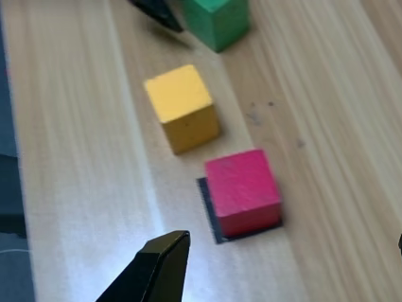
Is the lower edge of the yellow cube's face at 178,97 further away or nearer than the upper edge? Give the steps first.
Normal (right, down, forward): x=-0.14, y=-0.53, z=-0.84
Result: nearer
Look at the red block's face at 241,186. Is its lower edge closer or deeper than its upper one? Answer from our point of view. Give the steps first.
Normal (right, down, forward): x=-0.13, y=-0.51, z=-0.85
Result: closer
